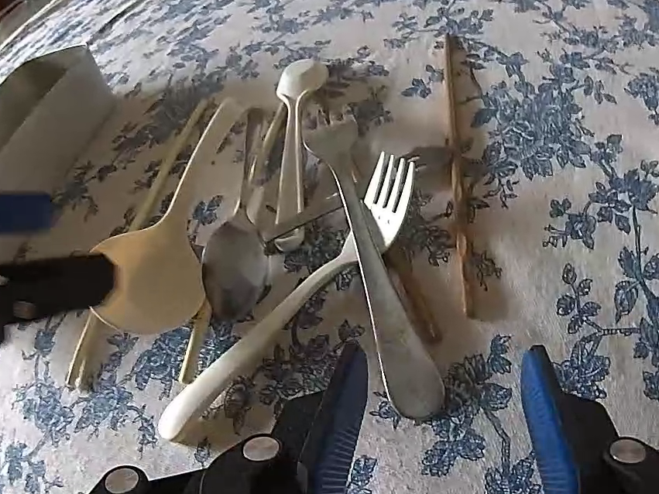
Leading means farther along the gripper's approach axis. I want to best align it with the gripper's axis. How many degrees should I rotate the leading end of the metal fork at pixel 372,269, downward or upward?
Turn it 42° downward

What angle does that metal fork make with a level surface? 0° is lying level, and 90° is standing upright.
4°

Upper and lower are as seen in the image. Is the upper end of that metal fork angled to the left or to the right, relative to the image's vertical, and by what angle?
18° to the left

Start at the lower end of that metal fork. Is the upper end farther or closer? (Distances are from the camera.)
Farther

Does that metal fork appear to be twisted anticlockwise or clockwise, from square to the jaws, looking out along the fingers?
Anticlockwise

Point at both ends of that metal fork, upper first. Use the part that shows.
326,118 and 423,419

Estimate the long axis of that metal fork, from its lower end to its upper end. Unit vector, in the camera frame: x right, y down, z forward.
[-0.21, -0.79, 0.57]

